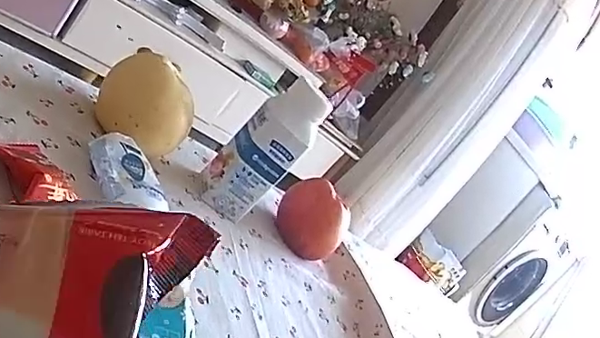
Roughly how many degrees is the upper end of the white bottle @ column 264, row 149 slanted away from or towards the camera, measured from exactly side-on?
Towards by 10 degrees

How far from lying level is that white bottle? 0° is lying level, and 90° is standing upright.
84 degrees

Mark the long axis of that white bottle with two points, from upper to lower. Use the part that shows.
column 318, row 90 and column 208, row 206

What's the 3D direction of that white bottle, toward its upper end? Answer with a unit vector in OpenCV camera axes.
(0.72, -0.68, -0.14)

